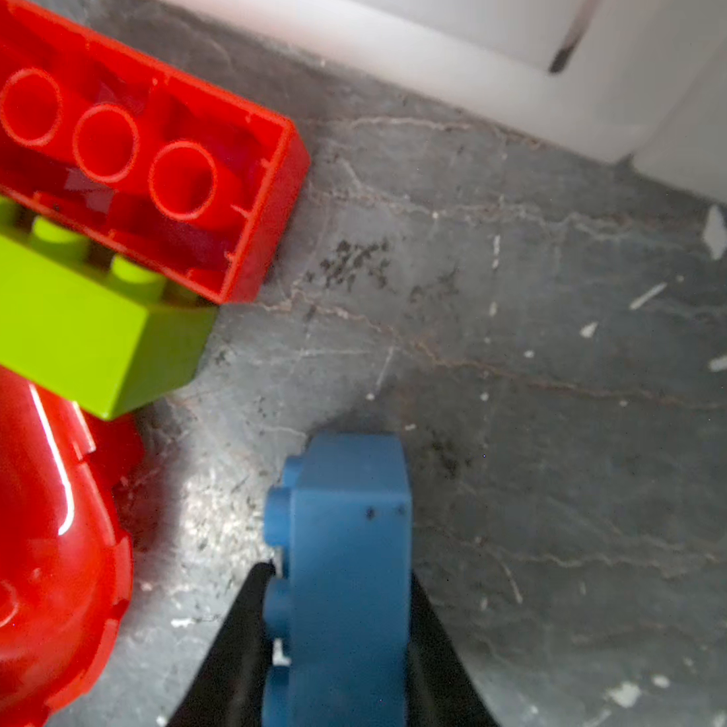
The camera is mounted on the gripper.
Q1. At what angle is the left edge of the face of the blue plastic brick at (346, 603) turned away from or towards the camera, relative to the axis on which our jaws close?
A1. Away by 4 degrees

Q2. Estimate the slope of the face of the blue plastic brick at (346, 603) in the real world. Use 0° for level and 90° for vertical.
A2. 4 degrees

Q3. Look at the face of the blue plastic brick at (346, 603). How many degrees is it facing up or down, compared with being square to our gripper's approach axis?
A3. Up by 24 degrees

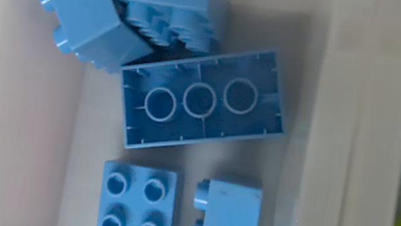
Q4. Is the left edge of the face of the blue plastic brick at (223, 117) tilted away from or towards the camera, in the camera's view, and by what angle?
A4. Away by 5 degrees

